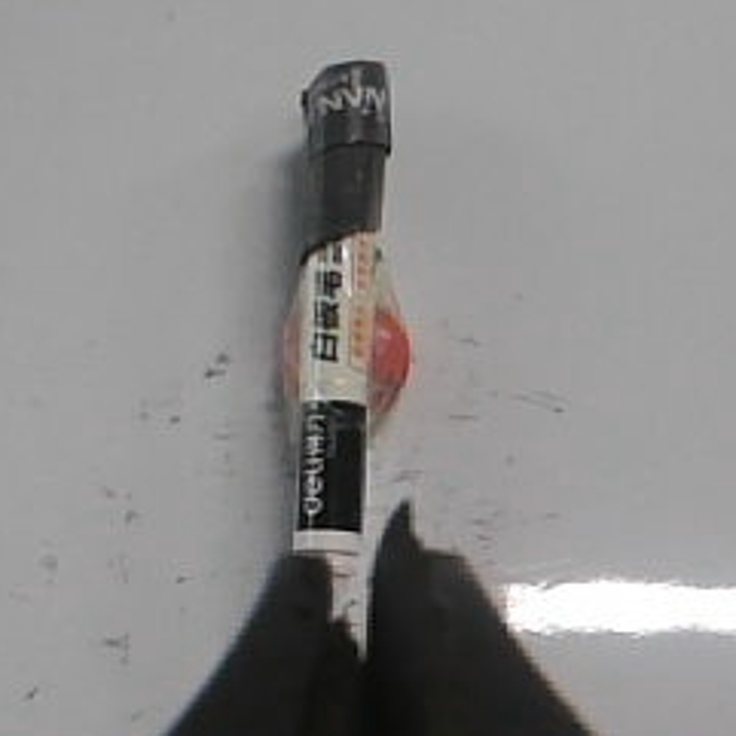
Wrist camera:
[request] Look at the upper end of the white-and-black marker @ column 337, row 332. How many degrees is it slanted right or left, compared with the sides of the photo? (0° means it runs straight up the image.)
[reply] 3° right.
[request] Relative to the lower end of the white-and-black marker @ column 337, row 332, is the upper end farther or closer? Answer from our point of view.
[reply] Farther.
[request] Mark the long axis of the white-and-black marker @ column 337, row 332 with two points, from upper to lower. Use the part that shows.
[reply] column 350, row 61 and column 324, row 605
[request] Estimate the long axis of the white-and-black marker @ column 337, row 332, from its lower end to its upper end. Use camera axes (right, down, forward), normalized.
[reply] x=0.04, y=-0.97, z=0.23
